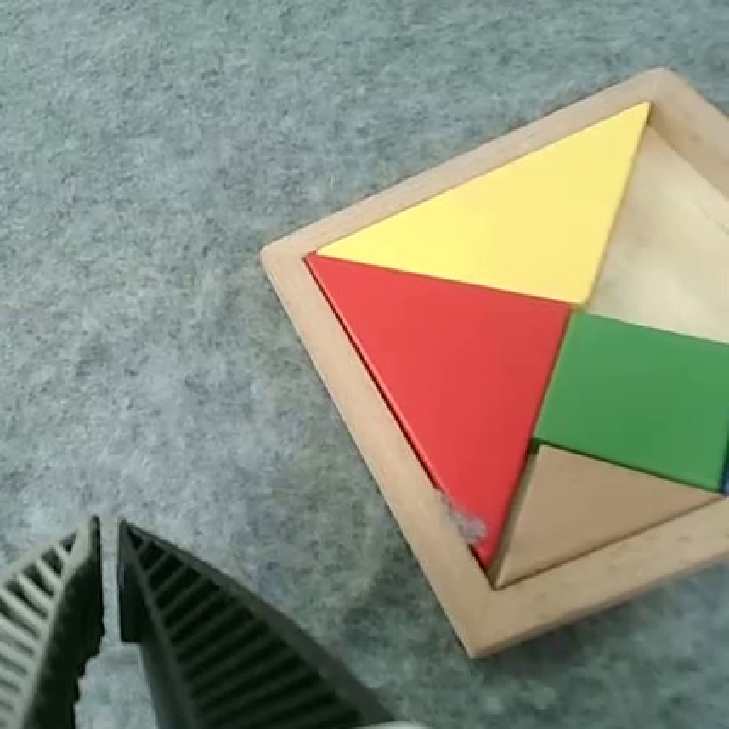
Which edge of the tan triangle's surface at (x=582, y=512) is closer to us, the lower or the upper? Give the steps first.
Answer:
Normal (right, down, forward): x=-0.08, y=-0.49, z=-0.87
Result: lower
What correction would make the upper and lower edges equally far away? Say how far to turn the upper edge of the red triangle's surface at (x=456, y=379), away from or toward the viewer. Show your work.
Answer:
Normal (right, down, forward): x=-0.09, y=-0.51, z=-0.85
Result: turn it toward the viewer by 30°
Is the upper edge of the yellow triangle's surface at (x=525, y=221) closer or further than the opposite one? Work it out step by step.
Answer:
Normal (right, down, forward): x=-0.08, y=-0.53, z=-0.85
Result: further
